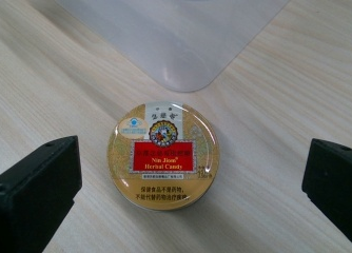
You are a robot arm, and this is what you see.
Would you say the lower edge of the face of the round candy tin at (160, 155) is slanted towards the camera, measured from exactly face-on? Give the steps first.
Normal (right, down, forward): x=0.03, y=-0.35, z=-0.93
Result: Yep
